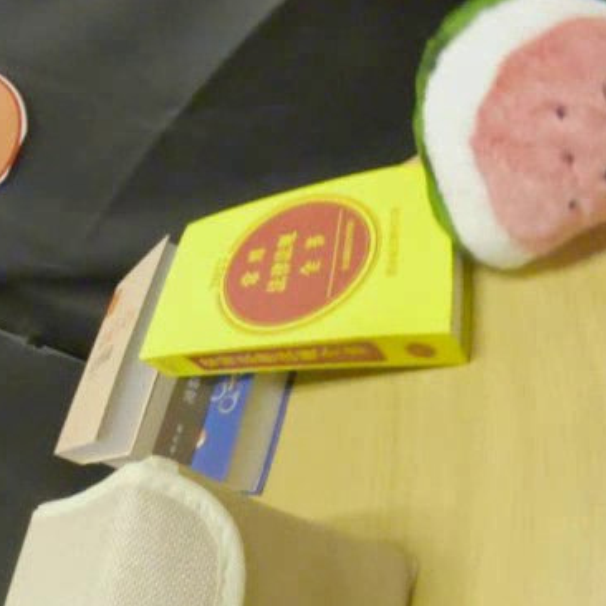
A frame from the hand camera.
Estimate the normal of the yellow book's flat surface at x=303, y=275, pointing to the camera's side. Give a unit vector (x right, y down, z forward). (-0.49, -0.54, -0.68)
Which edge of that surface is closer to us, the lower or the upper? Lower
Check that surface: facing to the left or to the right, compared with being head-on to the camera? Left
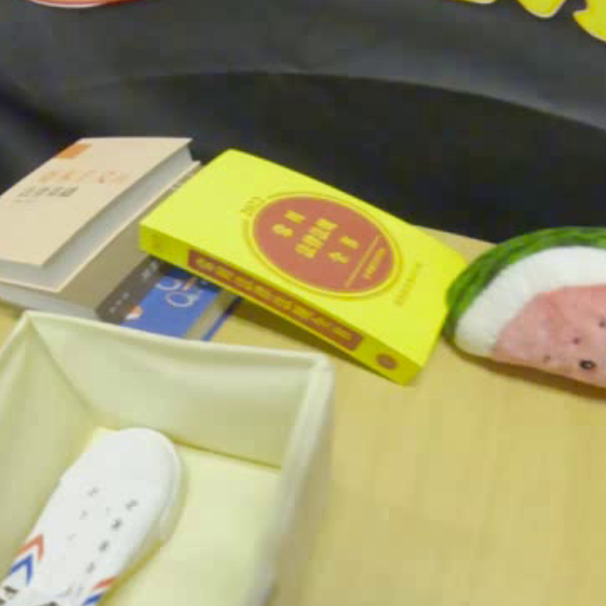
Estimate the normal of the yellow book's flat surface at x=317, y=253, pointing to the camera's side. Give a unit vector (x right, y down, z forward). (0.28, -0.57, -0.77)
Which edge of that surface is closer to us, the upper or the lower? Lower
